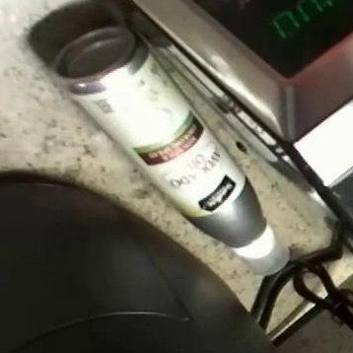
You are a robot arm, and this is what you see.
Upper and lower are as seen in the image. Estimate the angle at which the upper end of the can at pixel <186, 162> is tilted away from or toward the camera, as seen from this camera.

39° toward the camera.

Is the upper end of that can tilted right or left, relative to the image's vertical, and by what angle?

40° left.

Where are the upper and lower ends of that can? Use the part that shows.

<81, 35> and <275, 271>

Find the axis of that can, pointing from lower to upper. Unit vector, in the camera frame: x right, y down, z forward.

[-0.47, -0.63, -0.62]

